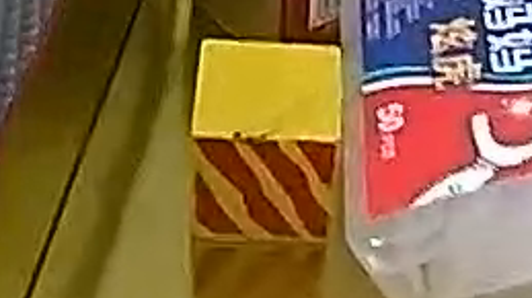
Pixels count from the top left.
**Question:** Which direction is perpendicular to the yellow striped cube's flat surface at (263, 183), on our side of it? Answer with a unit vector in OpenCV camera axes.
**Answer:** [-0.08, 0.68, -0.73]

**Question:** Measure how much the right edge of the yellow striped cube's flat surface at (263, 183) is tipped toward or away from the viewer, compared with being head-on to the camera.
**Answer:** toward the viewer by 7 degrees

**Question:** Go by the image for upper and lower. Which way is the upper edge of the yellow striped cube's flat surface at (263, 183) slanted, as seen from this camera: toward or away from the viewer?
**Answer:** toward the viewer

